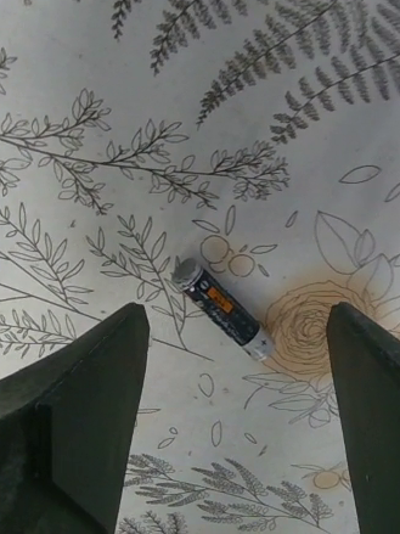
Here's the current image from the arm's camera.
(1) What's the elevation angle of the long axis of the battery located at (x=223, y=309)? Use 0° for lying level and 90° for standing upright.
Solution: 3°
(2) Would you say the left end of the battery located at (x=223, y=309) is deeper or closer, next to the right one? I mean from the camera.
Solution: Closer
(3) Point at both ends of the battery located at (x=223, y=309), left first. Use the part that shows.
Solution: (x=178, y=264) and (x=269, y=355)
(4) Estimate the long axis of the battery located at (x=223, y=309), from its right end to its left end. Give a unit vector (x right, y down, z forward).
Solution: [-0.63, -0.64, -0.44]
